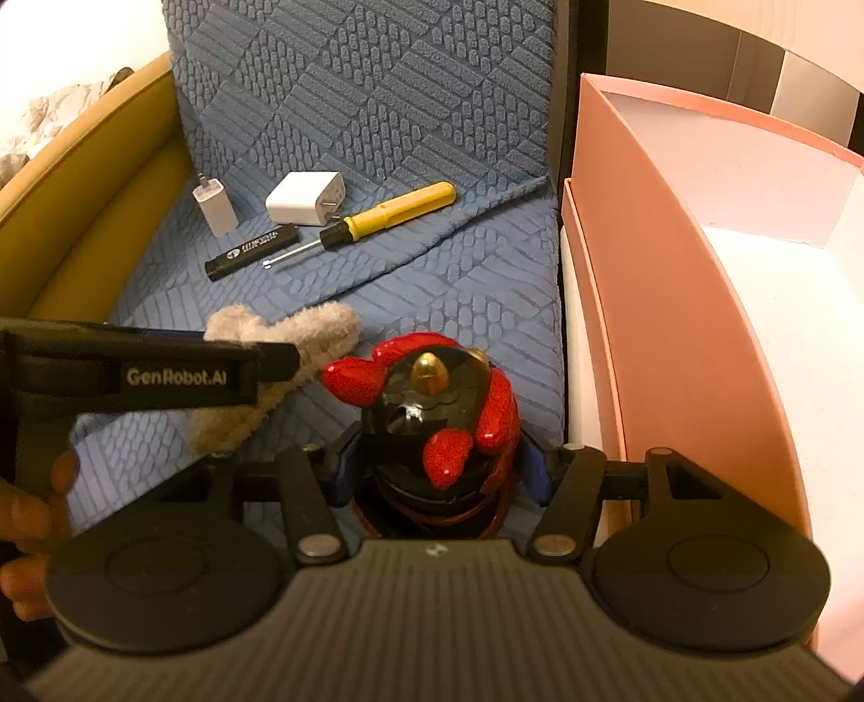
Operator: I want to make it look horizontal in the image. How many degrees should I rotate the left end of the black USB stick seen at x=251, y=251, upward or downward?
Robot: turn it 25° up
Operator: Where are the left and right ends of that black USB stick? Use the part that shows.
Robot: x=206, y=273 and x=297, y=230
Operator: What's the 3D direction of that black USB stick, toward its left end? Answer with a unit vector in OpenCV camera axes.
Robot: x=-0.88, y=0.43, z=-0.23
